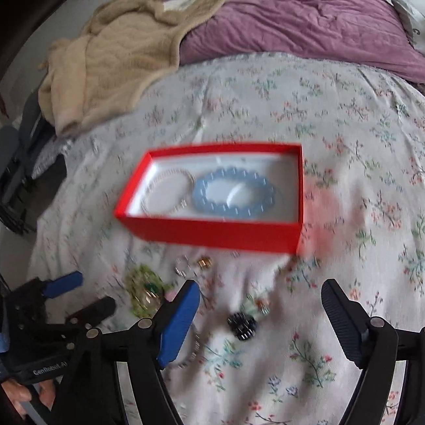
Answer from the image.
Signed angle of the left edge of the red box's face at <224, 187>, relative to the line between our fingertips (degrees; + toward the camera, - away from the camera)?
-6
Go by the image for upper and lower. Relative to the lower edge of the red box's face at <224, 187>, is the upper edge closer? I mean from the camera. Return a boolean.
false
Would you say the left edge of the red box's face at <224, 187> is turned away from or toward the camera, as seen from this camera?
away
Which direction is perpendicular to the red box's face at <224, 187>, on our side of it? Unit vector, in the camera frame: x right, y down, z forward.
[-0.31, -0.48, -0.82]
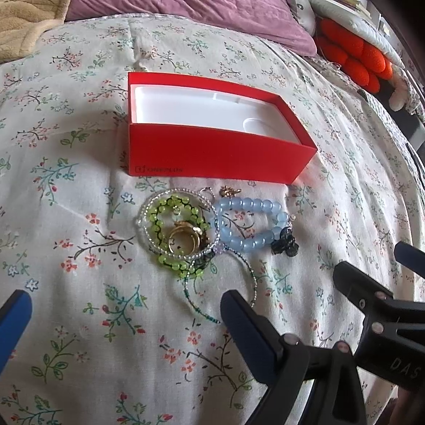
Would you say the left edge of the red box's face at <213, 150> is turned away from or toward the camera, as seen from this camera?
toward
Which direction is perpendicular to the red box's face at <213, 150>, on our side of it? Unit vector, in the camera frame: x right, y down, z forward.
[0.18, 0.86, -0.48]
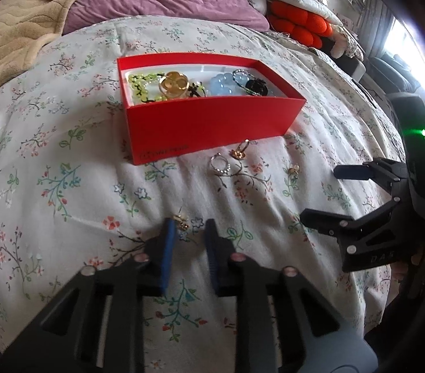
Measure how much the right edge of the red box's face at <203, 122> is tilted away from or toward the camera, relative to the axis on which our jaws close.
away by 21°
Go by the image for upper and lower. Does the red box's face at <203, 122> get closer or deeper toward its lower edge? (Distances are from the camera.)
deeper
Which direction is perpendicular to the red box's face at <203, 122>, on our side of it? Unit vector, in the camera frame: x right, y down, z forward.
[0.42, 0.83, -0.38]
